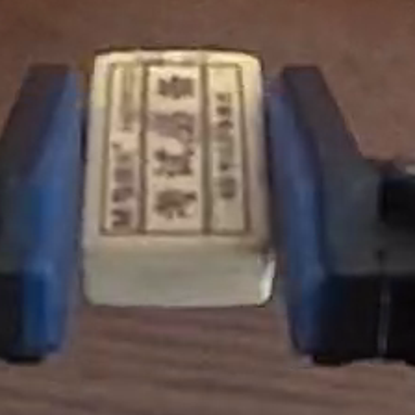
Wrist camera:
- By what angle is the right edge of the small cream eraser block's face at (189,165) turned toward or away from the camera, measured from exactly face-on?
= 5° toward the camera
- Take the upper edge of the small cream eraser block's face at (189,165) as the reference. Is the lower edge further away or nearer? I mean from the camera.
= nearer
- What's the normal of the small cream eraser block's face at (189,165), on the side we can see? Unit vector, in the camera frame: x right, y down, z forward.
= (-0.05, -0.68, -0.73)
